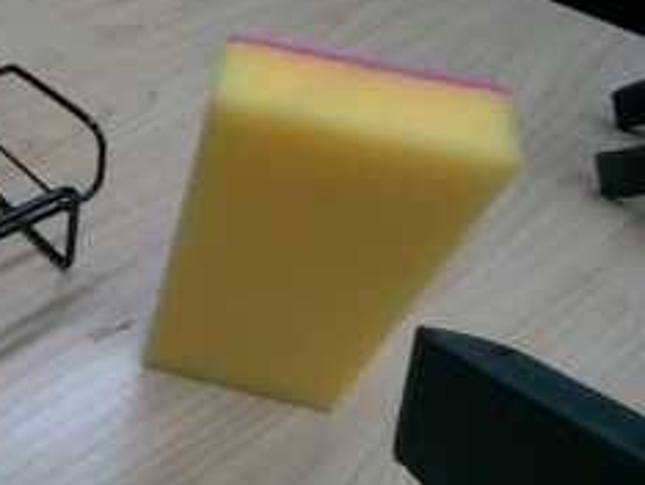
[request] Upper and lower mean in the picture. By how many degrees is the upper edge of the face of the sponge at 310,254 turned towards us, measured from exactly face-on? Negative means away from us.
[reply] 42
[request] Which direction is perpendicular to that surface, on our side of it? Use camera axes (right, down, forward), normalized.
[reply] [0.02, 0.65, -0.76]
